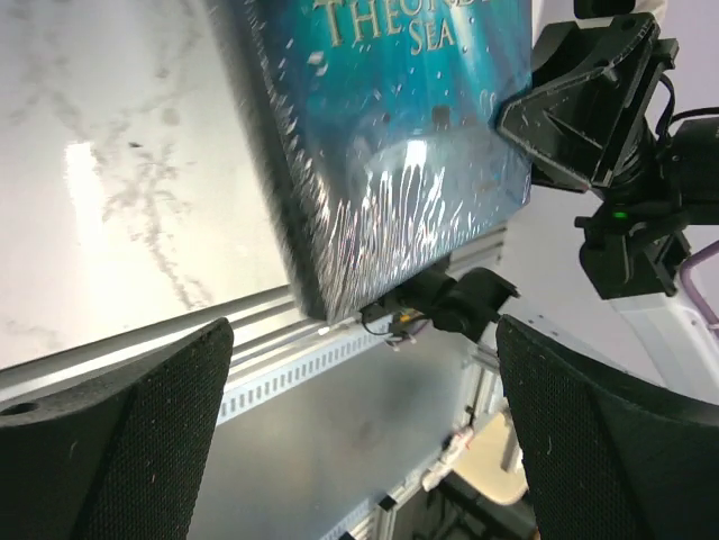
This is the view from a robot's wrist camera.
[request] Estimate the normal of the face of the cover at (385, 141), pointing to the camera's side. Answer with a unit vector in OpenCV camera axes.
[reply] [0.62, 0.18, -0.76]
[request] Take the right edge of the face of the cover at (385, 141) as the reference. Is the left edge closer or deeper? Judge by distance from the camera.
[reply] Closer
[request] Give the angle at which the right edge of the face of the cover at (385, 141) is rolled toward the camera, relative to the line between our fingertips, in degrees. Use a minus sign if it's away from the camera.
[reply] -39
